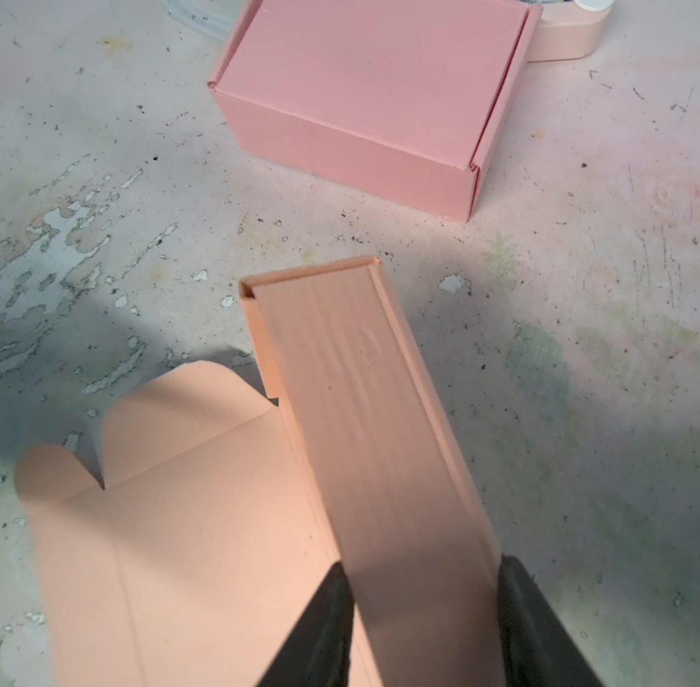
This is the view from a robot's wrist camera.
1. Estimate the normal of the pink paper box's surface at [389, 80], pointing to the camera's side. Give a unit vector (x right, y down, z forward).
[-0.21, -0.25, -0.95]
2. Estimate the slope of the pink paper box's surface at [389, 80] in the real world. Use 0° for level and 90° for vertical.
1 degree.
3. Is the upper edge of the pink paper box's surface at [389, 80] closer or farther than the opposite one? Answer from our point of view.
Farther.
